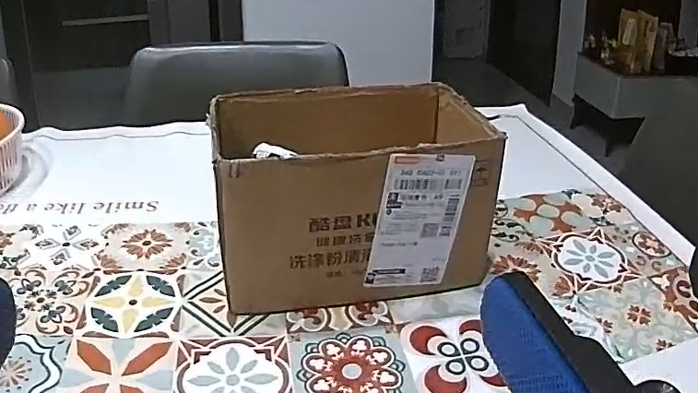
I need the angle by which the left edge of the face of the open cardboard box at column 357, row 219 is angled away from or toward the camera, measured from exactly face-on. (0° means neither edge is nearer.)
16° toward the camera
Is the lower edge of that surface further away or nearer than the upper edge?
further away
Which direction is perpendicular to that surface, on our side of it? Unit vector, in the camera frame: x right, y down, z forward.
[0.22, 0.50, -0.84]
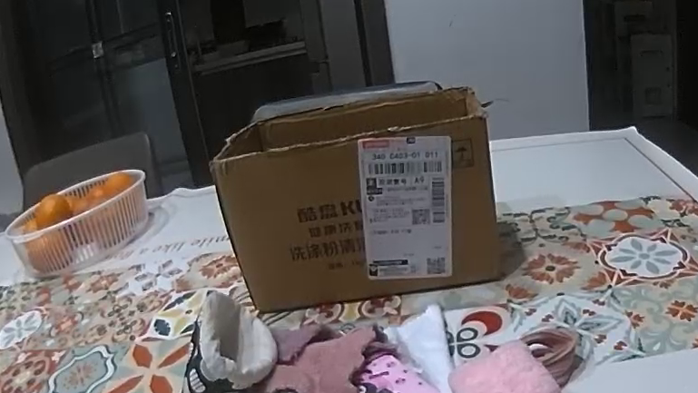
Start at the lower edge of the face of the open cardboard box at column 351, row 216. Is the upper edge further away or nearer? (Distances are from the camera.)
nearer
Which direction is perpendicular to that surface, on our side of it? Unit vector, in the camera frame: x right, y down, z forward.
[-0.10, 0.37, -0.92]
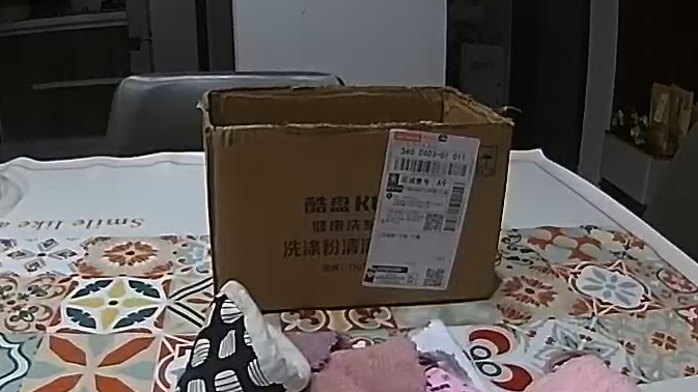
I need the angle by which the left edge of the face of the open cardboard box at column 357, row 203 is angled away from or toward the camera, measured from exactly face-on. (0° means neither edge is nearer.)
14° toward the camera
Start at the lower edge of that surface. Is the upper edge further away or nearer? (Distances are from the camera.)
nearer
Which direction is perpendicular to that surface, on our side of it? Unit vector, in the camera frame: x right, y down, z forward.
[0.21, 0.35, -0.91]
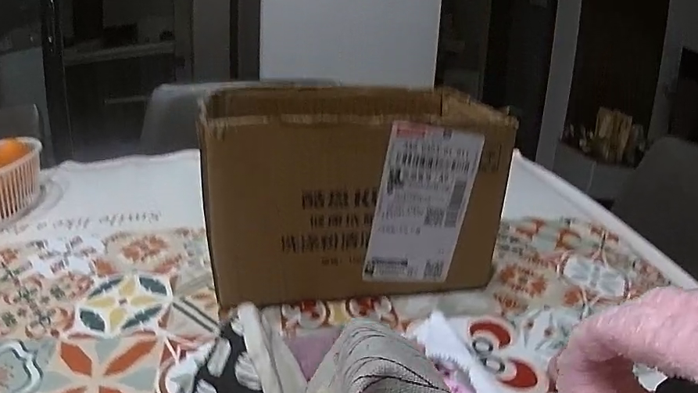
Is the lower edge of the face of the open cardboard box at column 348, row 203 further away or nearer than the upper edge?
further away
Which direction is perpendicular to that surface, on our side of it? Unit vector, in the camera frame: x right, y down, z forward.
[0.21, 0.39, -0.90]
